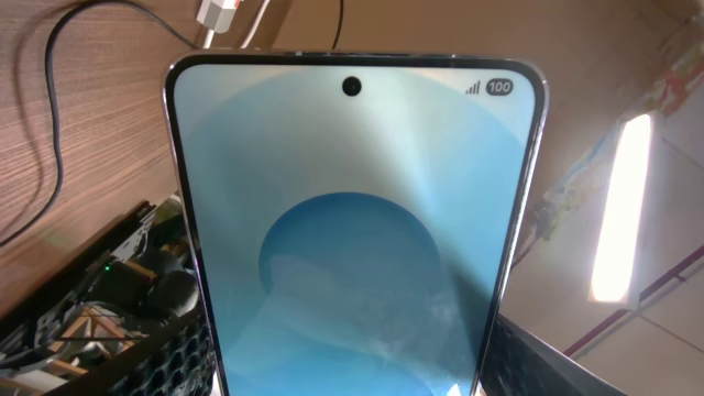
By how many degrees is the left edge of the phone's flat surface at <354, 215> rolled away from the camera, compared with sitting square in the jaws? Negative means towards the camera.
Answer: 0
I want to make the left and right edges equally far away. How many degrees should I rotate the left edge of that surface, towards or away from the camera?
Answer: 0°
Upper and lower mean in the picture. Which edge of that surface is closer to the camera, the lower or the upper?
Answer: Upper
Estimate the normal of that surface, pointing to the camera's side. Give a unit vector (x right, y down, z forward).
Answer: x=-0.01, y=0.39, z=-0.92
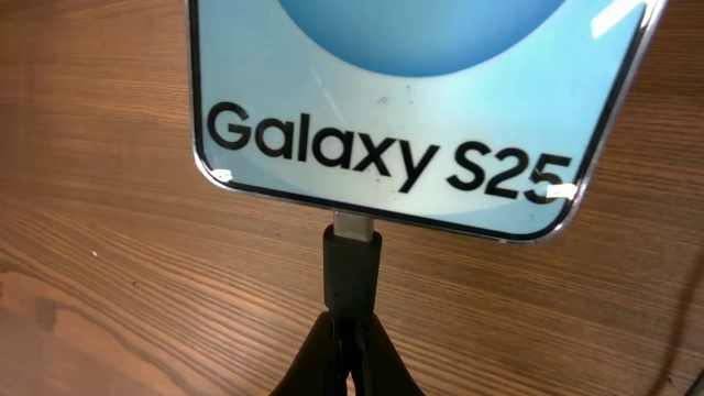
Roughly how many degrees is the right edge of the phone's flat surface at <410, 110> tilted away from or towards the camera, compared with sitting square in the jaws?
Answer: 11° towards
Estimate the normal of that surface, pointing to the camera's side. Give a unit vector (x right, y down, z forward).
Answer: x=-0.18, y=0.36, z=-0.91
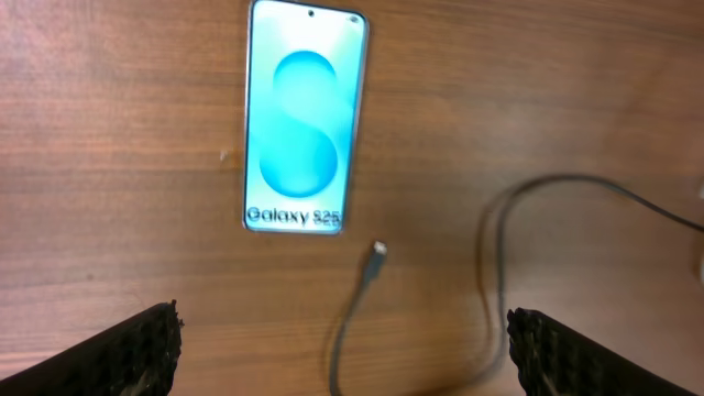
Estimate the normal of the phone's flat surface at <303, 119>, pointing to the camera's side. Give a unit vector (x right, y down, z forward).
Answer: x=0.20, y=0.30, z=-0.93
